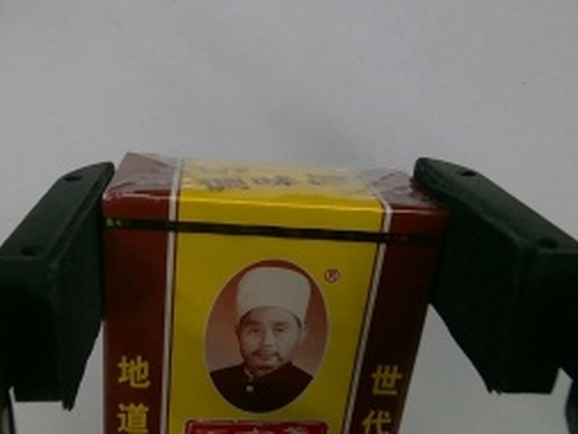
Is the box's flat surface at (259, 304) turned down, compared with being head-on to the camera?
Yes.
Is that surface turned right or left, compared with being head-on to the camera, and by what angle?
7 degrees right.
